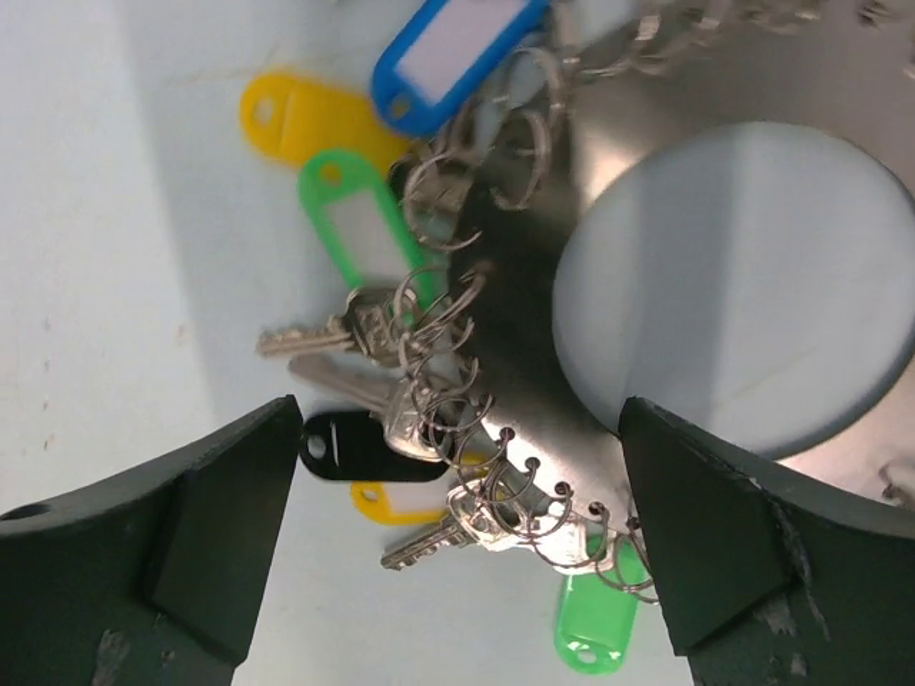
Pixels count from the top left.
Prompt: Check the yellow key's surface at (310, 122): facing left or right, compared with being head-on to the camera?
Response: left

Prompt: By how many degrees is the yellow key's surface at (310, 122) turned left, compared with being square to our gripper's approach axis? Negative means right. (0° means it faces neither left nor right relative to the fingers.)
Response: 13

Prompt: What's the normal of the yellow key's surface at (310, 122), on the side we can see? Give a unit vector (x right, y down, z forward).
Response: (-0.21, 0.30, -0.93)

